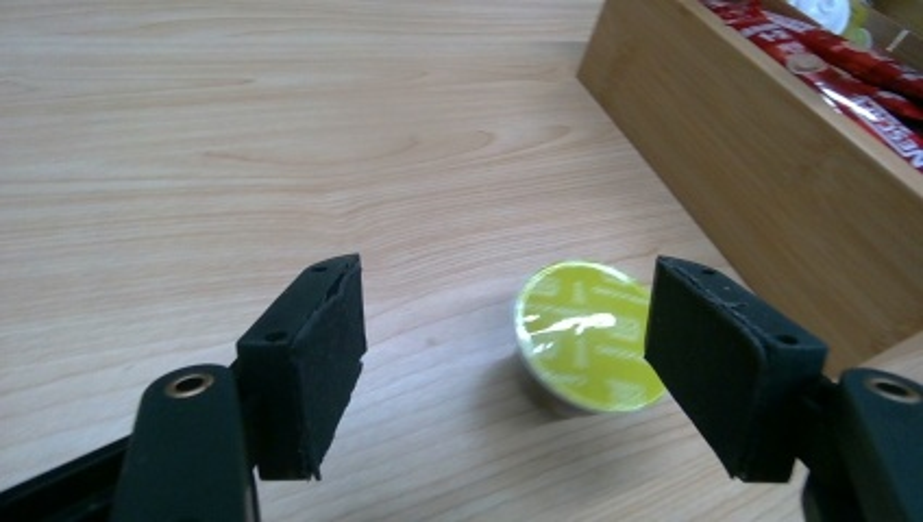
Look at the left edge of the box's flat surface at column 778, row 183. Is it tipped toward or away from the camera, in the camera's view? away
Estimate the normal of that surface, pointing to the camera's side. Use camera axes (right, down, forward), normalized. (-0.93, 0.15, -0.33)
